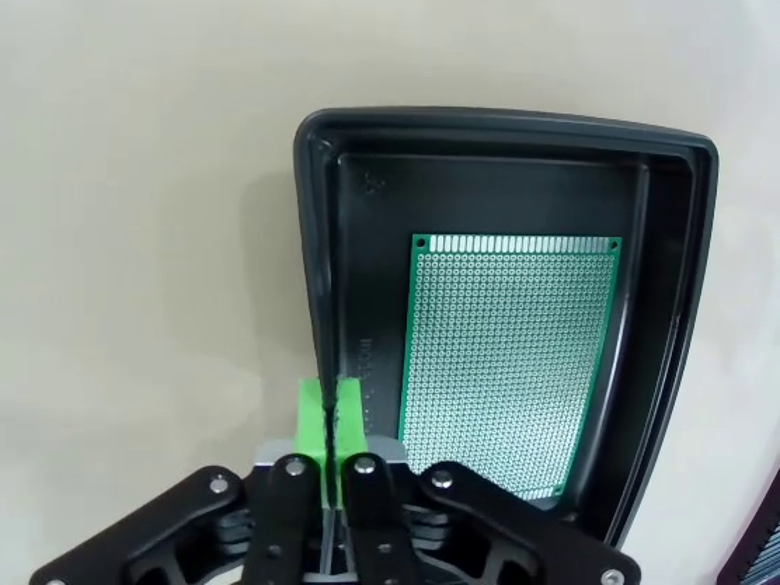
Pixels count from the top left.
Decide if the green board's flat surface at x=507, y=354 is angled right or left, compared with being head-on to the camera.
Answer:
Right.
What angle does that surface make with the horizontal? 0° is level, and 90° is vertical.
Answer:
1°.
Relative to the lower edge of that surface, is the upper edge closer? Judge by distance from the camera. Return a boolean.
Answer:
True
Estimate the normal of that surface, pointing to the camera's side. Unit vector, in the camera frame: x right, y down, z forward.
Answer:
(0.14, 0.34, -0.93)
